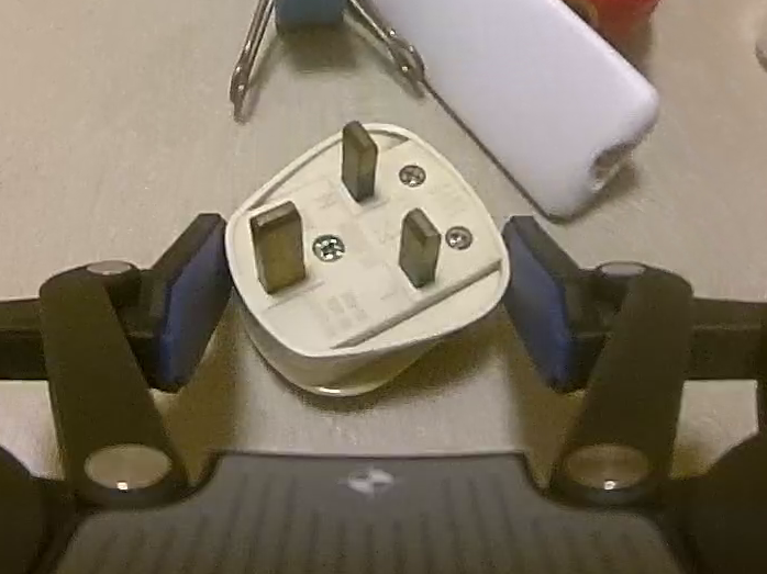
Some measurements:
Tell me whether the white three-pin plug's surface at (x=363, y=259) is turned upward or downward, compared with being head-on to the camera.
Upward

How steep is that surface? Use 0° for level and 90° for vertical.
7°

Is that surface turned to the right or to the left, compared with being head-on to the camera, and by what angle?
To the left by 3°

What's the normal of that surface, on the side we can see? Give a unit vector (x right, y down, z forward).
(-0.03, -0.50, -0.87)

